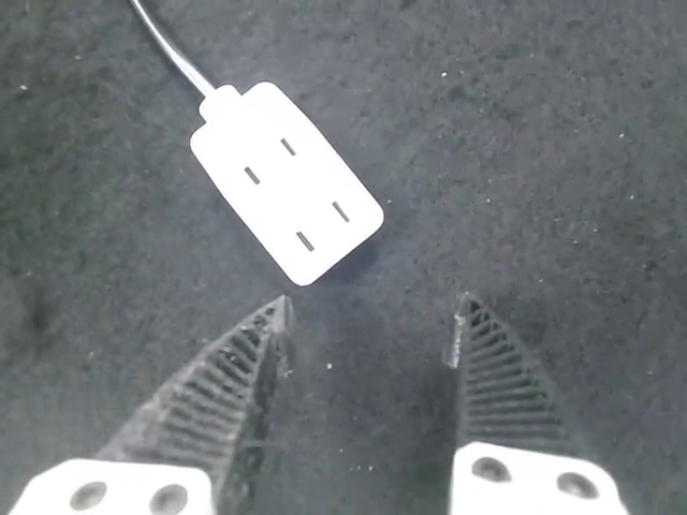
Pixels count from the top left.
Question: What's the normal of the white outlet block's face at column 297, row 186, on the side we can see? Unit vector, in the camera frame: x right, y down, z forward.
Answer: x=0.02, y=-0.04, z=-1.00

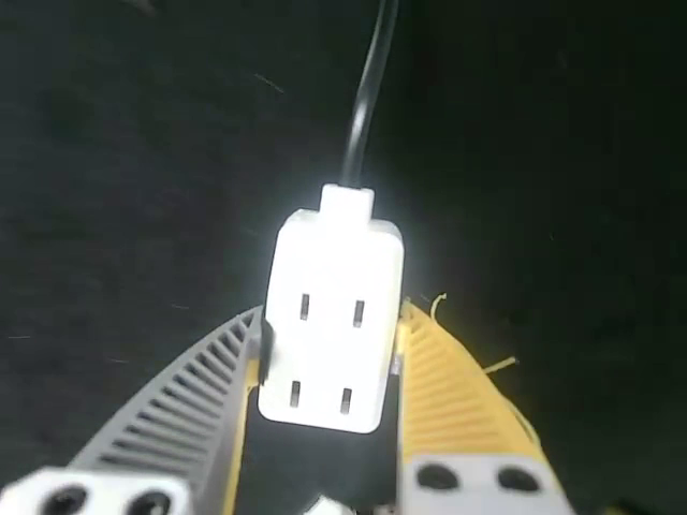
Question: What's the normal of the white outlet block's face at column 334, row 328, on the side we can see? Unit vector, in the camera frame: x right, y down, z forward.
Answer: x=-0.03, y=0.16, z=-0.99

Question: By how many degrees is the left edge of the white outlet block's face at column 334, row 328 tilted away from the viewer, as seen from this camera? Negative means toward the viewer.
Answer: 3

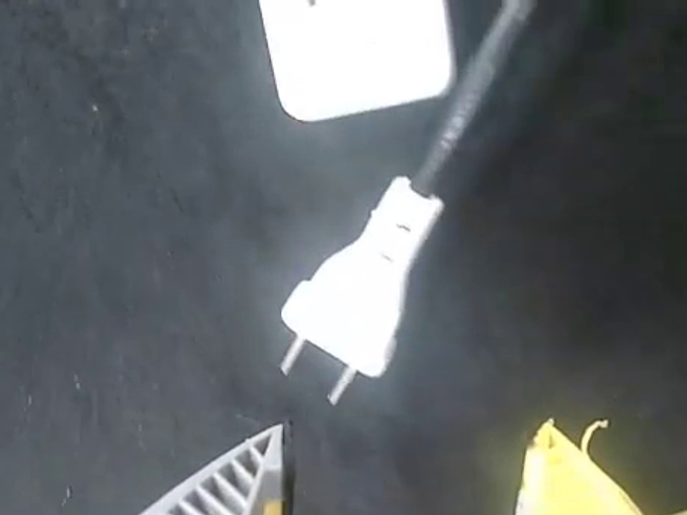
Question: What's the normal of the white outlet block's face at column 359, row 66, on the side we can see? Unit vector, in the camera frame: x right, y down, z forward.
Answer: x=-0.21, y=0.29, z=-0.93

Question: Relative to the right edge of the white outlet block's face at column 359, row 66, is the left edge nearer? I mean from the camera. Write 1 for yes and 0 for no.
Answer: 0

